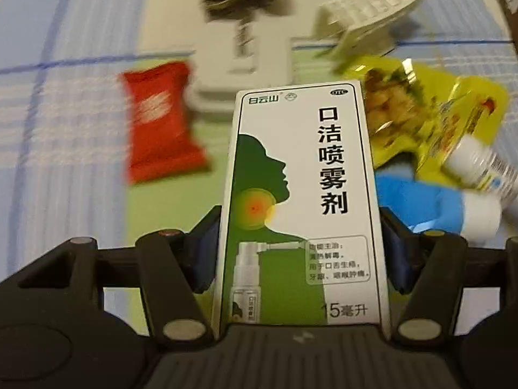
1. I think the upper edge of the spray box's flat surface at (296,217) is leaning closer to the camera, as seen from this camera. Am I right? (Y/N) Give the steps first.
Normal (right, down, forward): (-0.18, -0.45, -0.87)
Result: N
